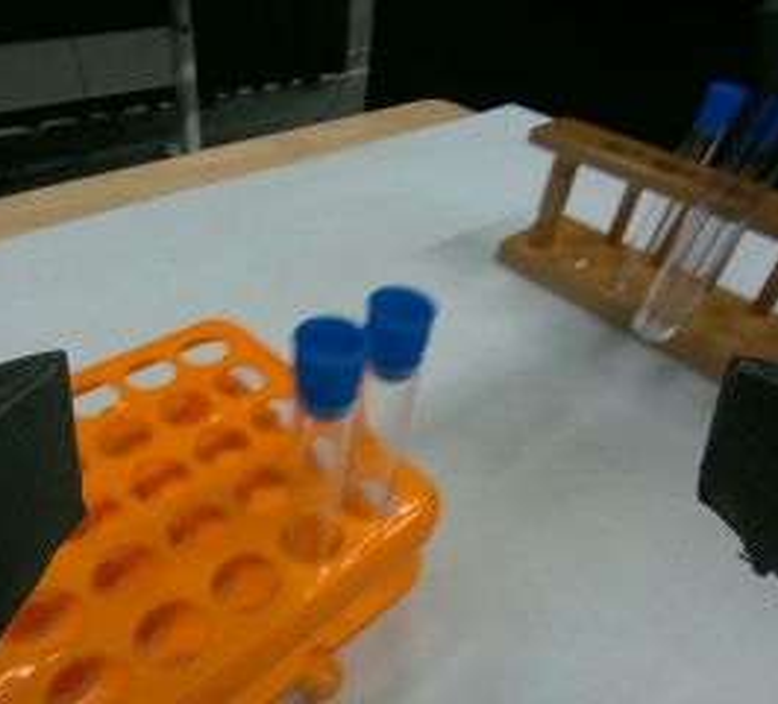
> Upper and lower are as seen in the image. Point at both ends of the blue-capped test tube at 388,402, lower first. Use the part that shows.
368,518 and 407,288
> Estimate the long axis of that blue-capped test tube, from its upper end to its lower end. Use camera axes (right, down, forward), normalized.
x=-0.13, y=0.78, z=0.61
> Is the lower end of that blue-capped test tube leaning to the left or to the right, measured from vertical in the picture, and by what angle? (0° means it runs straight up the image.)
10° to the left.
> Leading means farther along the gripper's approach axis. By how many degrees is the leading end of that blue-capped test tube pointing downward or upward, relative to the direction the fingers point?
69° downward.
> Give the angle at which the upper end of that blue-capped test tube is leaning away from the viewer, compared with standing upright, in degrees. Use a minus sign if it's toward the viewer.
1
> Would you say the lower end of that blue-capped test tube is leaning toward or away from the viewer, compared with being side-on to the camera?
Away from the viewer.
